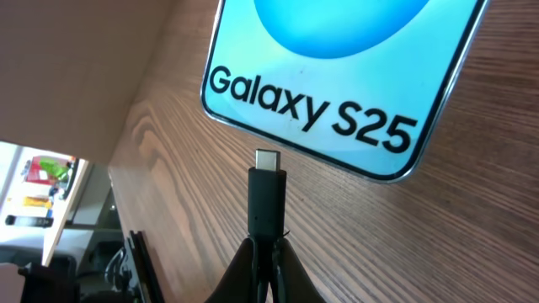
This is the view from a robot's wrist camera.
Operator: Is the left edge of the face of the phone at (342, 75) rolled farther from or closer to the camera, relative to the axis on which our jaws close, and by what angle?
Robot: 28° farther from the camera
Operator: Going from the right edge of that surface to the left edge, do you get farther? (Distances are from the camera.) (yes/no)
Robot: Yes
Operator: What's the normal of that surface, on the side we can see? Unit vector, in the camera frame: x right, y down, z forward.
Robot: [-0.47, 0.06, -0.88]
